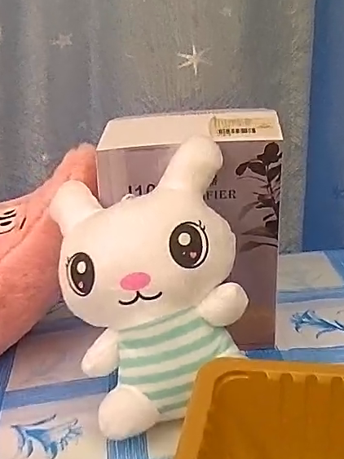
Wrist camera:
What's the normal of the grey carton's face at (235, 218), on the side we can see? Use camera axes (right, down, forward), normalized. x=-0.03, y=0.34, z=-0.94
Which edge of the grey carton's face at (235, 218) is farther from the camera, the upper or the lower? The lower edge
